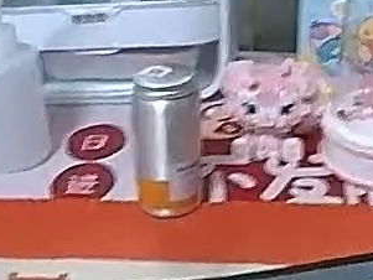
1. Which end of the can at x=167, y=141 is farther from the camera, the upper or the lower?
lower
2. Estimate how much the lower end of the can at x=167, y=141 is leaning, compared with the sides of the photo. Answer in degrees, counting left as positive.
-1
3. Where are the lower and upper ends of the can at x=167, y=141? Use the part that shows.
x=169, y=217 and x=166, y=65
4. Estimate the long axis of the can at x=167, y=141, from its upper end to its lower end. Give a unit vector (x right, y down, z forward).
x=0.02, y=0.92, z=0.39
